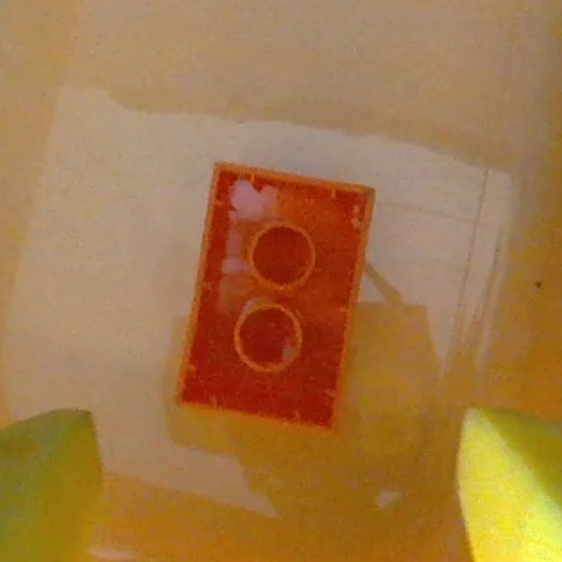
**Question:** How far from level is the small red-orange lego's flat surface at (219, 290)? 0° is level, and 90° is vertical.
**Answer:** 2 degrees.

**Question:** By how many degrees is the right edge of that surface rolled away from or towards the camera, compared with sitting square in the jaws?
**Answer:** 5 degrees towards the camera.

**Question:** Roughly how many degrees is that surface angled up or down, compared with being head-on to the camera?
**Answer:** 4 degrees down.

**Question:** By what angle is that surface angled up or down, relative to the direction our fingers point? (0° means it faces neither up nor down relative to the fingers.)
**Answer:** 32 degrees up.

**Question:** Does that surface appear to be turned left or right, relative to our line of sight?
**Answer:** Left.

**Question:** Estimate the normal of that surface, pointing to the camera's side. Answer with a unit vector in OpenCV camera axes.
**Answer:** x=-0.08, y=0.05, z=-1.00

